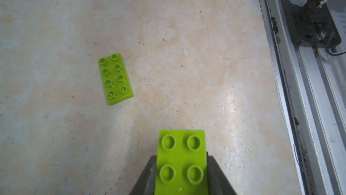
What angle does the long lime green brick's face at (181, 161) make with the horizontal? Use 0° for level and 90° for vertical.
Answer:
7 deg
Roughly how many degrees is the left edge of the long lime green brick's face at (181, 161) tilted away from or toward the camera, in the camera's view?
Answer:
0 deg
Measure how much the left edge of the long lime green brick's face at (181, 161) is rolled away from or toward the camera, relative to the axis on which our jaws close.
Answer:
1 deg away
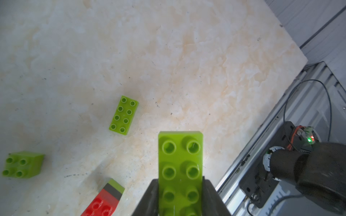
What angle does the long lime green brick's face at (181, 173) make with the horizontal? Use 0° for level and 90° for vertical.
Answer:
14 deg
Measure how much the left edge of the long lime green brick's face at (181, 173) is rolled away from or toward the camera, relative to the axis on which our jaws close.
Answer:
1 deg away
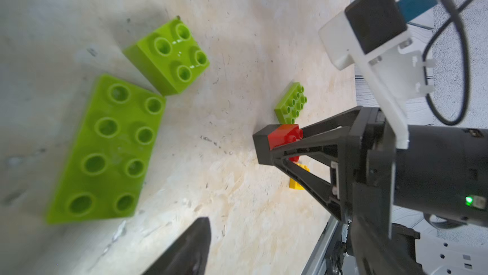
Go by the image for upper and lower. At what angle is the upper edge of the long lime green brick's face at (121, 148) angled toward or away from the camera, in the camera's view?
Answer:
4 deg toward
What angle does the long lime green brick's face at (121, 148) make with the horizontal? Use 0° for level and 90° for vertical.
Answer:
5 deg
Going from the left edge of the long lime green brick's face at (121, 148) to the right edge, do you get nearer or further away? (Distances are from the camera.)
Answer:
Further away
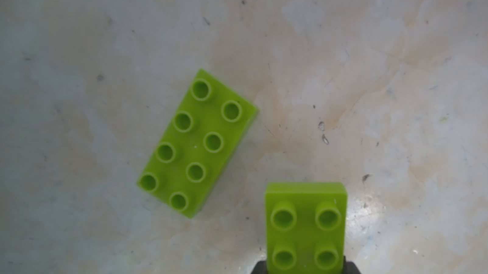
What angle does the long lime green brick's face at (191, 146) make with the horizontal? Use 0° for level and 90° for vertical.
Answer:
2 deg
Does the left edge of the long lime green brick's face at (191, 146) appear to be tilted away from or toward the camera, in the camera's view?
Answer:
Away
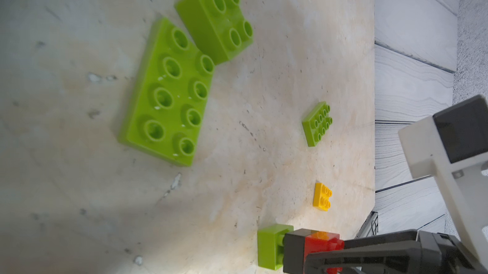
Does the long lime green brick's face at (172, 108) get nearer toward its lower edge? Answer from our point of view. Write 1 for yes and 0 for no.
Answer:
1
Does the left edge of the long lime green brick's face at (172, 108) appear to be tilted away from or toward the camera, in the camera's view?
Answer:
Toward
